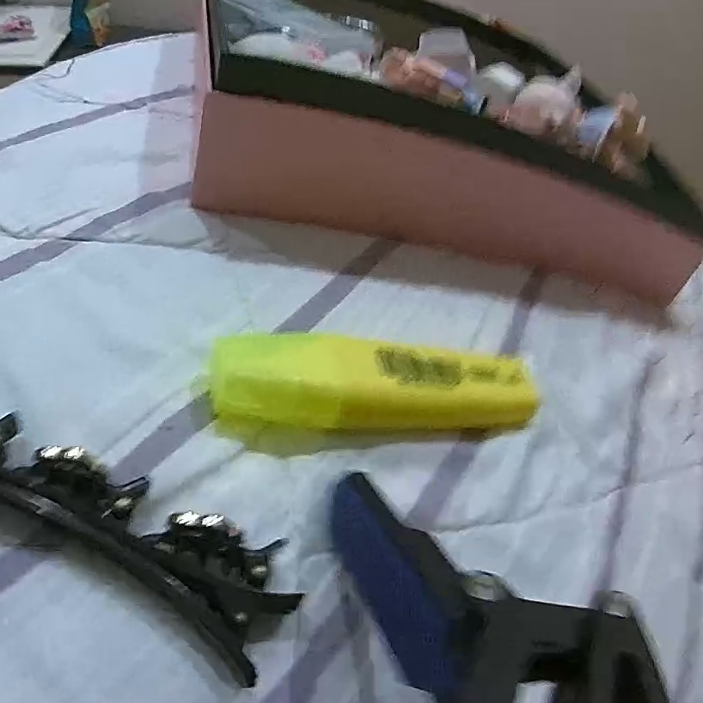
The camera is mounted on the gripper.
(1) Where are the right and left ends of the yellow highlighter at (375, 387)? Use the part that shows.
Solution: (539, 399) and (209, 372)
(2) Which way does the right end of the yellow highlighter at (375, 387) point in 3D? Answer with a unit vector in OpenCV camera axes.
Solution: [0.89, 0.10, 0.44]
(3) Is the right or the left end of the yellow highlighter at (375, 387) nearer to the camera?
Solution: The left end
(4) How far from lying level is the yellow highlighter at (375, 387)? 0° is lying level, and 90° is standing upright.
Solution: 2°
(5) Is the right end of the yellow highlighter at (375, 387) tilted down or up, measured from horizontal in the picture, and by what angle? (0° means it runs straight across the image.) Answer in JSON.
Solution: {"direction": "down", "degrees": 5}
